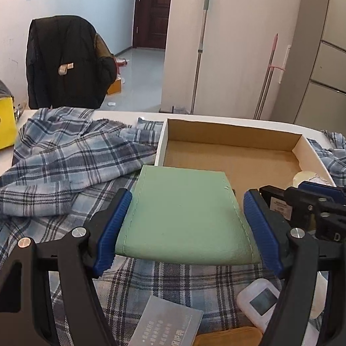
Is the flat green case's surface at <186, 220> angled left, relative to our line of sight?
no
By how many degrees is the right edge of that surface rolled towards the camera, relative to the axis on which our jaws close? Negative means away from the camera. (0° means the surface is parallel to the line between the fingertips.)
-8
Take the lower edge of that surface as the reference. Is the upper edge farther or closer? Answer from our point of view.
farther
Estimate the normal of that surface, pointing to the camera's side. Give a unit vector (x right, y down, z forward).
(0.12, -0.85, -0.51)
